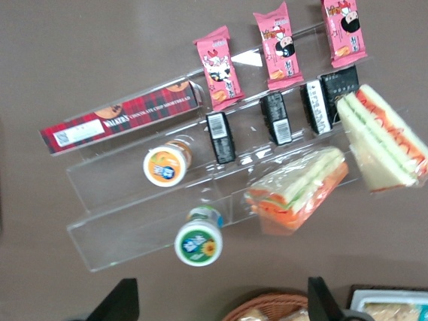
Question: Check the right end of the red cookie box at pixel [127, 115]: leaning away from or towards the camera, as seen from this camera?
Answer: towards the camera

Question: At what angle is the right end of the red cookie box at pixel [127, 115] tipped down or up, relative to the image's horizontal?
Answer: up by 19°

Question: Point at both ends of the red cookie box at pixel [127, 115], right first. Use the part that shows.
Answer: [199, 90] and [45, 144]

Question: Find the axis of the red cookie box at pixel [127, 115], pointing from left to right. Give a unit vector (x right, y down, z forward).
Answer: x=0.94, y=-0.32, z=-0.12

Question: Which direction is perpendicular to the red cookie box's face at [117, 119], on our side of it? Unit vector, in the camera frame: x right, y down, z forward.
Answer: x=-0.05, y=0.21, z=-0.98

